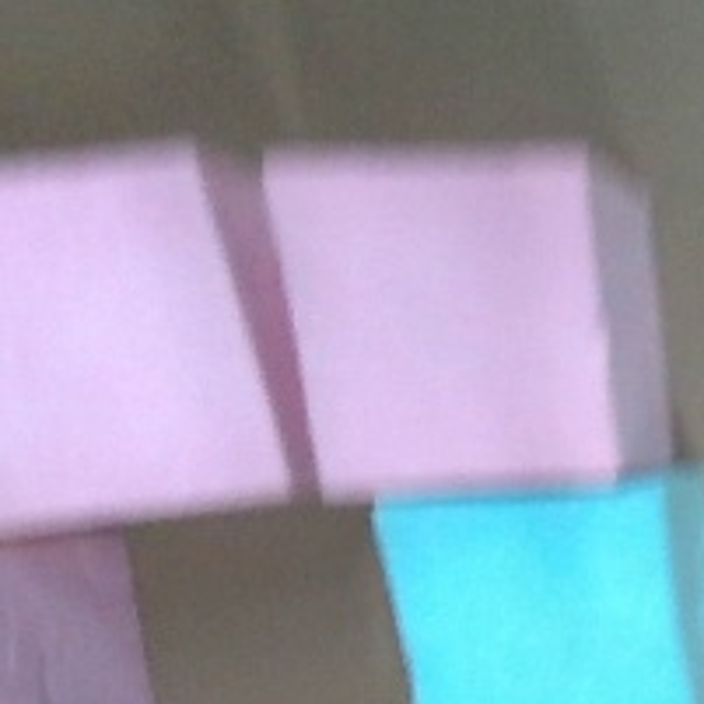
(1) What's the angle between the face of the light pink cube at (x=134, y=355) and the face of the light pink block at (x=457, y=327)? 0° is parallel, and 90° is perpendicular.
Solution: 6°
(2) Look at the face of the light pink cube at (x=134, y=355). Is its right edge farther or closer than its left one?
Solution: Closer
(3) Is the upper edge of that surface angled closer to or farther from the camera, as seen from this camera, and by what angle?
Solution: 7° closer
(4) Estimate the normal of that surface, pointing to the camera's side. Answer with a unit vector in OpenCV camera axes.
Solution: [-0.28, 0.10, -0.96]
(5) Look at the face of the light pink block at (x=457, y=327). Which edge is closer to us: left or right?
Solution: Right
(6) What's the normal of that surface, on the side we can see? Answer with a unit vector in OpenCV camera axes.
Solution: [-0.34, 0.02, -0.94]
